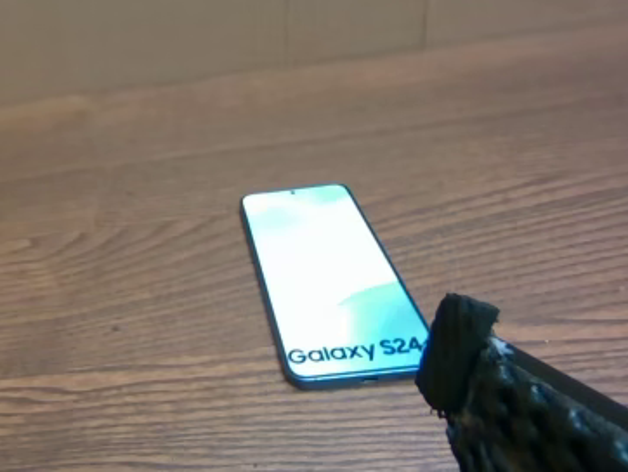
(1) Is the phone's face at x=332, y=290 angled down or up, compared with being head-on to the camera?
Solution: up
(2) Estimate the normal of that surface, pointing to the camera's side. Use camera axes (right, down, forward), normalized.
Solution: x=0.05, y=-0.77, z=-0.63
